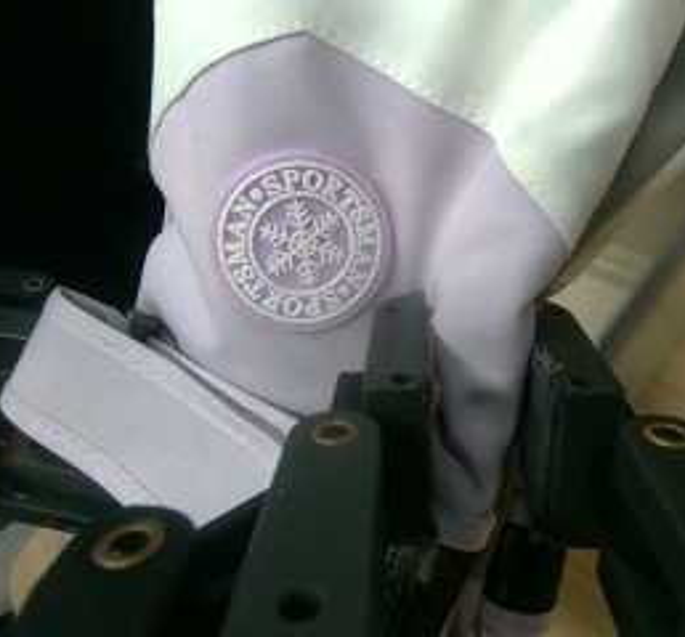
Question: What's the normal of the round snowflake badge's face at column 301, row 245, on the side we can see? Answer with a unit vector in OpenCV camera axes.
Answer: x=-0.21, y=0.20, z=-0.96

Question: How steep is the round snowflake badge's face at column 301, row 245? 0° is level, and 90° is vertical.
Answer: 49 degrees

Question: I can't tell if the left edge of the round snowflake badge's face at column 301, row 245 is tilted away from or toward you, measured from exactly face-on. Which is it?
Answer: away from me

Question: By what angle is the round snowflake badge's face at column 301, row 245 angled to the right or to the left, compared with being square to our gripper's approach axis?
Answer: to the left by 6 degrees

